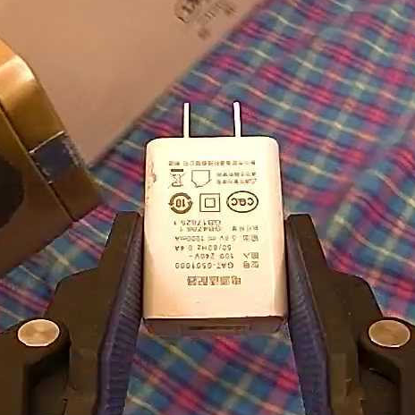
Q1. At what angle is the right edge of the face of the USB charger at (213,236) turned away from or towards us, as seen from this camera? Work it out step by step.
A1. Normal (right, down, forward): (-0.07, -0.35, -0.93)
Result: 4° towards

